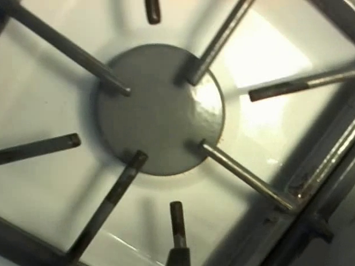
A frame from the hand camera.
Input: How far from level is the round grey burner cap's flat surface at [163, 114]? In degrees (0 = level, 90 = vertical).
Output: 2 degrees
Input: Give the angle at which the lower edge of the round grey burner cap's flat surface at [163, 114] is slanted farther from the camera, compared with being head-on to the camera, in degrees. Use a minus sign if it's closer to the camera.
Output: 3
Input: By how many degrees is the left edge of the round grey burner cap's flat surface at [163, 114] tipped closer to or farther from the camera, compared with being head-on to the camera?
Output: 0 degrees
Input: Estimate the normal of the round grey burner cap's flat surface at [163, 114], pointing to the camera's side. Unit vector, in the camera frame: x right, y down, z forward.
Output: (0.03, 0.09, -1.00)
